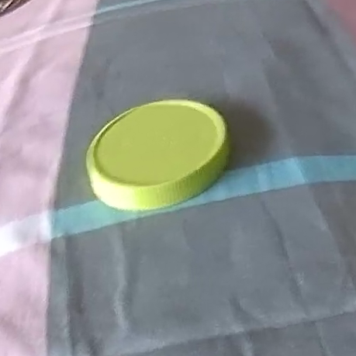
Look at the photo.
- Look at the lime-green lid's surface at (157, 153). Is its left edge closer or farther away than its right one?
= Farther away.
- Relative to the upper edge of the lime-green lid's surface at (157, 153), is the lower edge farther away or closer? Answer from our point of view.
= Closer.
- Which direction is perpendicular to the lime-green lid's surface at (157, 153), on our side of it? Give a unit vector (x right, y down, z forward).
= [-0.16, -0.70, -0.69]
